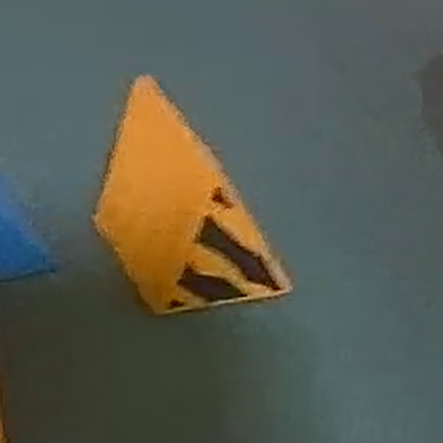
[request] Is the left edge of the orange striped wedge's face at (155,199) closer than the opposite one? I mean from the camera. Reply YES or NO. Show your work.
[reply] Normal (right, down, forward): (-0.75, 0.13, -0.65)
Result: NO
